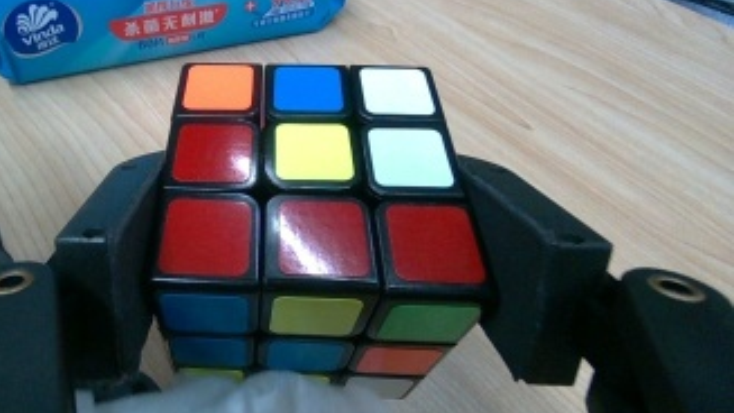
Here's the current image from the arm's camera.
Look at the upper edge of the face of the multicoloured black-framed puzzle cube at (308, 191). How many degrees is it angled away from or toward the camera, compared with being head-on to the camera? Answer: 34° away
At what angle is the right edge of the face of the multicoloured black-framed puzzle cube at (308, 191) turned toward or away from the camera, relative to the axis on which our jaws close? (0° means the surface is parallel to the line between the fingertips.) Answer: 0°
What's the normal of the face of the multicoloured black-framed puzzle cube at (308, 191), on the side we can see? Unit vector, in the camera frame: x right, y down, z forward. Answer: x=0.19, y=-0.53, z=-0.83
